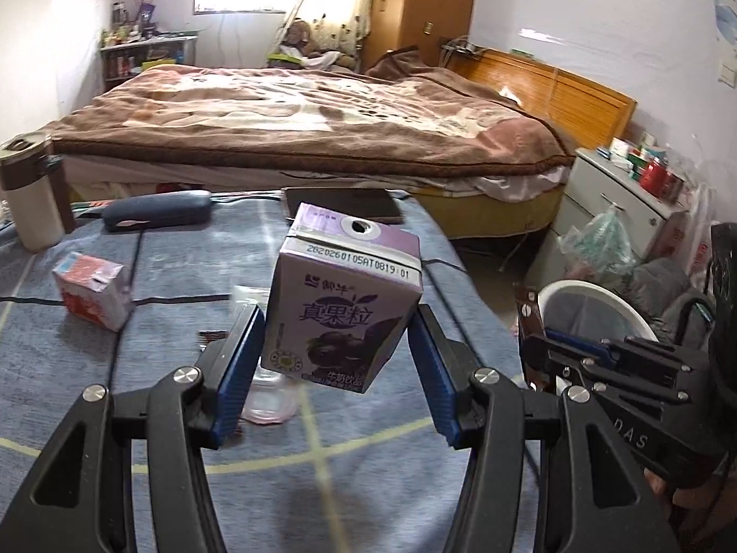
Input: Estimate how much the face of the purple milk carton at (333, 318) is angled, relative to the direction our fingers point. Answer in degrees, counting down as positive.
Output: 14
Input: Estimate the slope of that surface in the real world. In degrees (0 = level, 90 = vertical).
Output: 86 degrees
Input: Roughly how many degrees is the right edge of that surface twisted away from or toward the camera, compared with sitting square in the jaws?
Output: 8 degrees toward
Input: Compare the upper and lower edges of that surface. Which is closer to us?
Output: upper
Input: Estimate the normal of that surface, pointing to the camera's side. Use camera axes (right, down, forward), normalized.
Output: x=-0.04, y=0.61, z=-0.79
